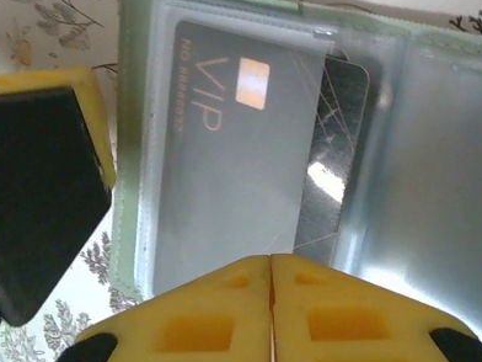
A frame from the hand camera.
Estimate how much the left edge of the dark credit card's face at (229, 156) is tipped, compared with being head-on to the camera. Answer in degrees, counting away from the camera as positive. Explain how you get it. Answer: Normal (right, down, forward): (-0.66, 0.24, -0.71)
Result: 43
